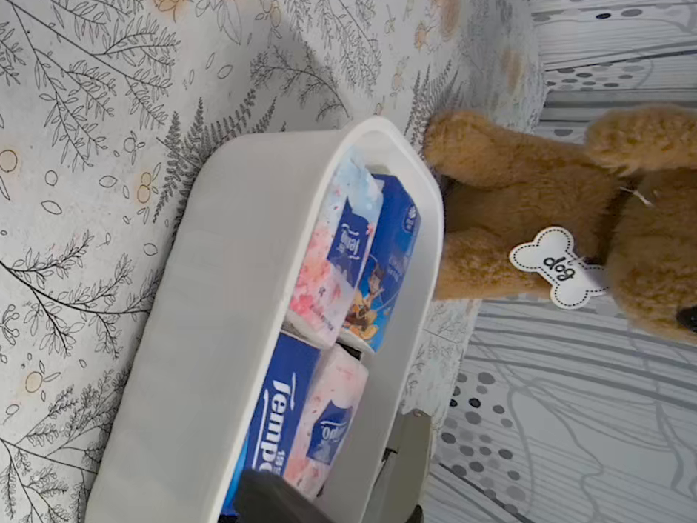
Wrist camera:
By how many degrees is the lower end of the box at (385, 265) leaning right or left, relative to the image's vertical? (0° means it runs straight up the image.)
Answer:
Left by 16 deg.
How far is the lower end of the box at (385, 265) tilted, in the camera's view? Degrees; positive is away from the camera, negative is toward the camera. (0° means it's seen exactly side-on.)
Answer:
-7
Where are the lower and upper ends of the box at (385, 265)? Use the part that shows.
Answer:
(361, 350) and (410, 178)
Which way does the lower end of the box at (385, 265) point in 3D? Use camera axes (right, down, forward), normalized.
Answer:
[-0.26, 0.96, -0.10]
